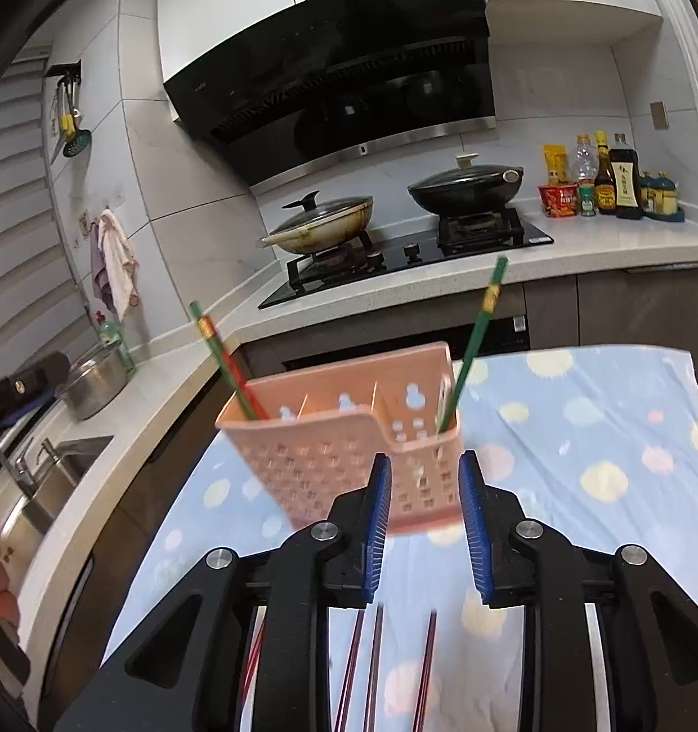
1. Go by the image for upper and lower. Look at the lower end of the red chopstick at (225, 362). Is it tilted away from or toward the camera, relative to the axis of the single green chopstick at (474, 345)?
Toward.
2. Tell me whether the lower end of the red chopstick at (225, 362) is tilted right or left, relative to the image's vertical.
Right.
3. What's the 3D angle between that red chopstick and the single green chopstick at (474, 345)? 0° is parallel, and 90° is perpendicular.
45 degrees.
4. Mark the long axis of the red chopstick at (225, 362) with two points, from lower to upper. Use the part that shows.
(260, 422) and (194, 301)
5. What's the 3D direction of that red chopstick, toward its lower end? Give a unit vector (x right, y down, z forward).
(0.49, 0.86, 0.12)
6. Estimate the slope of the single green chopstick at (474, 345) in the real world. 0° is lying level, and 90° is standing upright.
55 degrees.
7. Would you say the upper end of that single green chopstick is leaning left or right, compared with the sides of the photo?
Right.
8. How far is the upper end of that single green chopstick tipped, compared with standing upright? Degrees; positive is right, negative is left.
31
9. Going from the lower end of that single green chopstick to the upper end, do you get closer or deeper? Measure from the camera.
Closer.
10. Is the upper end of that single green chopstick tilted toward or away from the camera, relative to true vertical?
Away.
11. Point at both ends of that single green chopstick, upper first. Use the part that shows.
(505, 256) and (440, 434)
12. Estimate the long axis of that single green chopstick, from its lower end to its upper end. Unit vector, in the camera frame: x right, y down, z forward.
(0.24, -0.92, -0.31)
